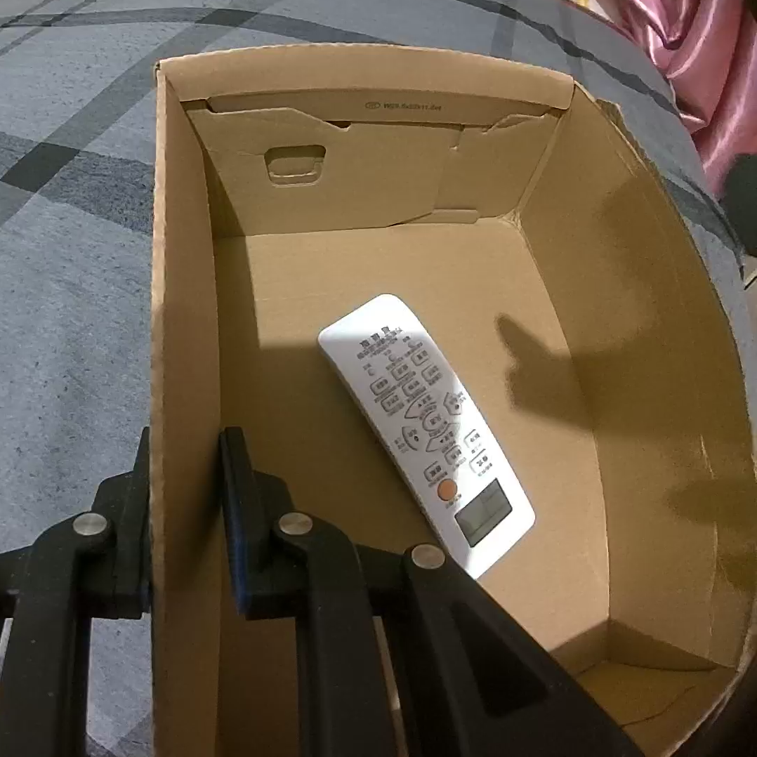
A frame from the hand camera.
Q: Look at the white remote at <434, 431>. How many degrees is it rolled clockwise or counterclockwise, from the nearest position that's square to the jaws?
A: 35° counterclockwise
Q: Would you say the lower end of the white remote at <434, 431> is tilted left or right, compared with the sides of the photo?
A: right
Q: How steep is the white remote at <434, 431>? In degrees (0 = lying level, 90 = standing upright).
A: 6°
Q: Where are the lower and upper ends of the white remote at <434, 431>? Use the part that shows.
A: <503, 561> and <352, 306>
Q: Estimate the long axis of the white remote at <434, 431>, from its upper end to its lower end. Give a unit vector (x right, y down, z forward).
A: (0.56, 0.83, -0.06)
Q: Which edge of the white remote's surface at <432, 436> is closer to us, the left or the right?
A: left
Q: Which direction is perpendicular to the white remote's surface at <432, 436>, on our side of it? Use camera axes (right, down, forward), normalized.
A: (0.25, -0.24, -0.94)
